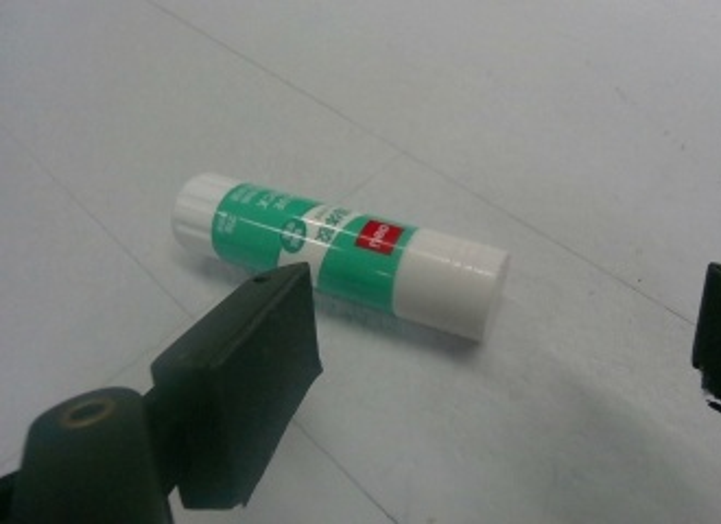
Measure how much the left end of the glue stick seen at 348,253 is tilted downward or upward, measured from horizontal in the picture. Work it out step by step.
Ends: left 177,200; right 497,300
Result: upward by 17°
